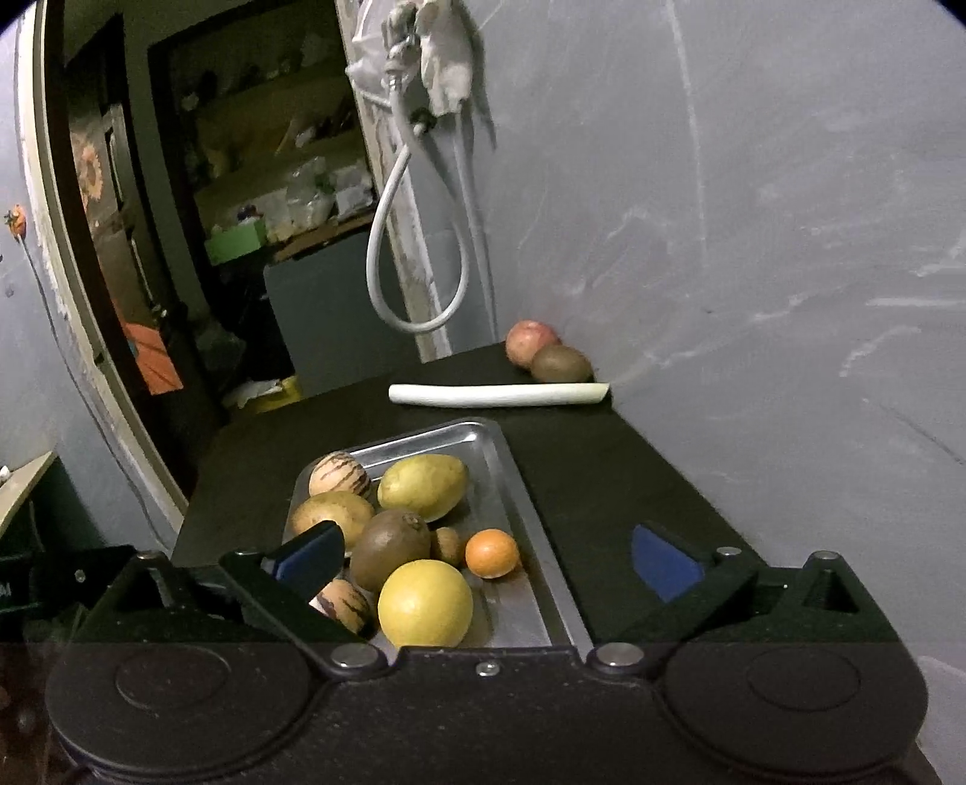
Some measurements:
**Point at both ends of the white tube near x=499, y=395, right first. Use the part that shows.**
x=608, y=394 and x=389, y=397

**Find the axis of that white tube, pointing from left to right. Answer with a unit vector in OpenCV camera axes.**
x=0.95, y=-0.02, z=-0.31

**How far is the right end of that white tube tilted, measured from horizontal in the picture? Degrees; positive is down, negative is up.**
-1

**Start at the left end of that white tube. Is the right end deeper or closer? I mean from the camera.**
closer

